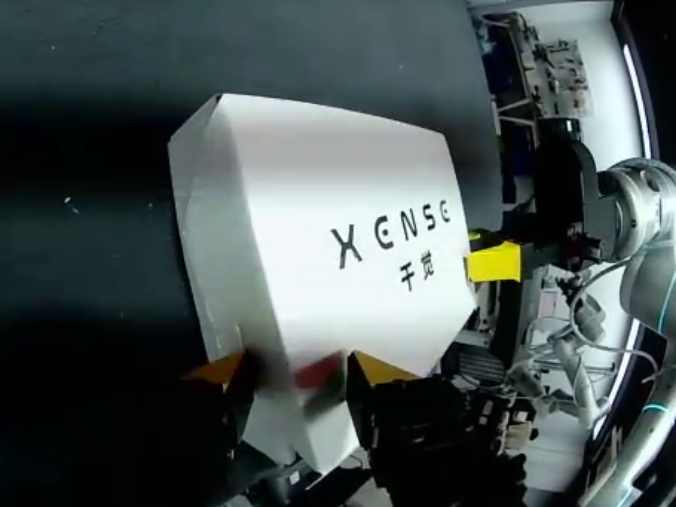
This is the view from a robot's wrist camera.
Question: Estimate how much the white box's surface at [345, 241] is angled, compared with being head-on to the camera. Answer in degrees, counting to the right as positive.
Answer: 49

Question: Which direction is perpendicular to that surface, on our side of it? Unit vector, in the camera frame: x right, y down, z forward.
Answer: [0.74, -0.10, -0.67]

